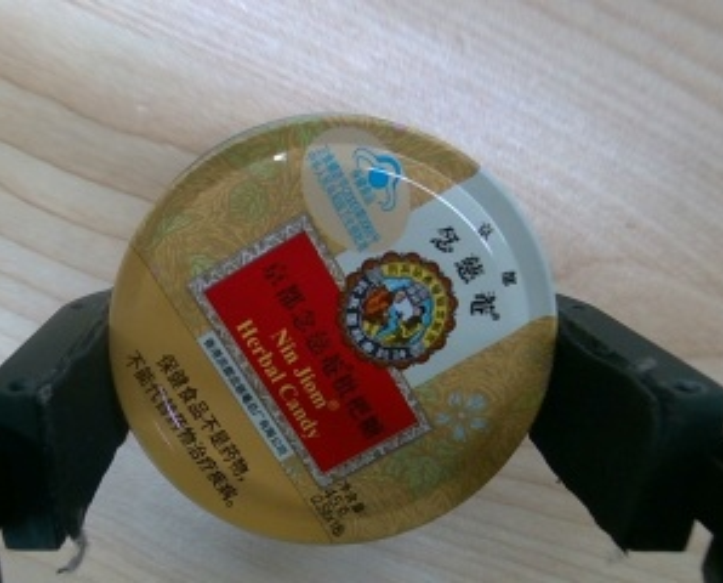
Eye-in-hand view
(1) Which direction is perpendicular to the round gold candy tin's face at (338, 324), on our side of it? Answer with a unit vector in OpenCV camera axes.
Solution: x=0.12, y=0.20, z=-0.97
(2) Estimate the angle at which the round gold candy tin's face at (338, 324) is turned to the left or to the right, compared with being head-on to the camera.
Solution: 5° right
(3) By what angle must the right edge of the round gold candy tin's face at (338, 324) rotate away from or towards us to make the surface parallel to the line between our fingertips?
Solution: Turn it 2° away from us
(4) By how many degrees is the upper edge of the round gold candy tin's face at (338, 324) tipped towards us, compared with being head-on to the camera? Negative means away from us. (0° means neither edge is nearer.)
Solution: 15
